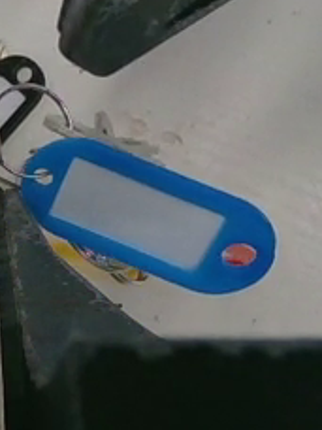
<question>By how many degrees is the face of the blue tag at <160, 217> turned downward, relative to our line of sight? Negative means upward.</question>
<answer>21</answer>
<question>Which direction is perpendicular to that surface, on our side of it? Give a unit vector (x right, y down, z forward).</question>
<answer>x=0.09, y=0.35, z=-0.93</answer>
